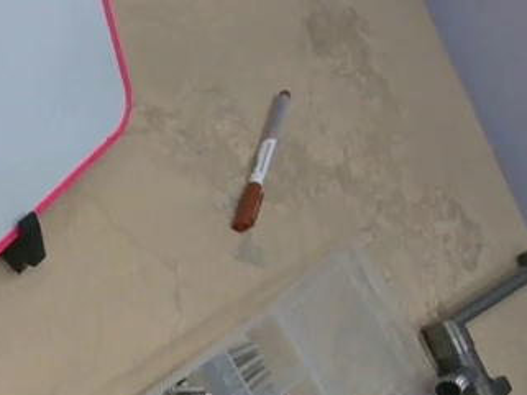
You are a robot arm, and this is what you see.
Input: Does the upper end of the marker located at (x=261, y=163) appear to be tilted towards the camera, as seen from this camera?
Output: nope
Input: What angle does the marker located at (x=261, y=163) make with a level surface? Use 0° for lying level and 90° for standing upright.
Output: 3°
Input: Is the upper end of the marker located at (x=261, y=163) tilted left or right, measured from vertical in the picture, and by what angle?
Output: 17° right
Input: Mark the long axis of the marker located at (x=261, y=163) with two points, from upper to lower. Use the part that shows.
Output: (x=284, y=90) and (x=241, y=232)
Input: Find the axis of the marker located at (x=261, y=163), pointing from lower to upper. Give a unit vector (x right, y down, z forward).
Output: (0.16, -0.68, 0.71)
